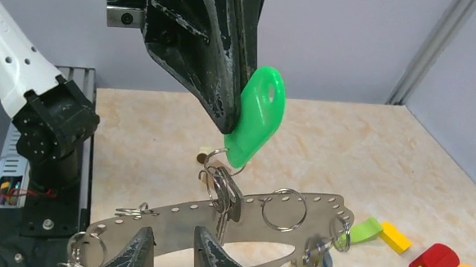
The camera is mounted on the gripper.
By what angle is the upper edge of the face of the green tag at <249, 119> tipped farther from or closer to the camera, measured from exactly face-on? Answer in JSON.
{"direction": "closer", "degrees": 2}
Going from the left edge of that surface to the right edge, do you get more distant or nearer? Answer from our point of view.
Nearer
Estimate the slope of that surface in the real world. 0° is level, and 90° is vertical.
90°
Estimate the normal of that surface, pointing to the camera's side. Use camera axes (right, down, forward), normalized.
(-0.90, 0.03, -0.43)
